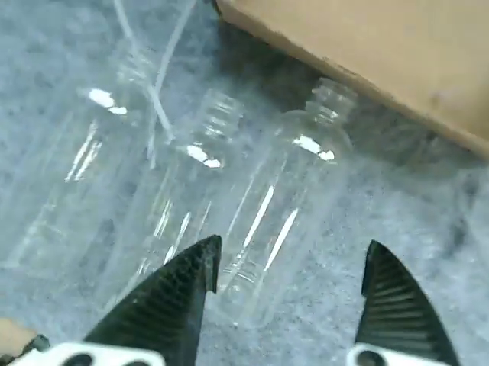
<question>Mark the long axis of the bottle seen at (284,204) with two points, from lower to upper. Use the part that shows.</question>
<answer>(230,325) and (339,84)</answer>
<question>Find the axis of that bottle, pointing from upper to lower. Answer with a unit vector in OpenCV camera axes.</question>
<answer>[-0.37, 0.90, 0.22]</answer>
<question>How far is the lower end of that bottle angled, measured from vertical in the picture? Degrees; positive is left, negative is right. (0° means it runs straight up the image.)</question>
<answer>24</answer>
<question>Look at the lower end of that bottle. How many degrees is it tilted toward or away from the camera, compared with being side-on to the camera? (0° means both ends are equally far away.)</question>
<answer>16 degrees away.</answer>
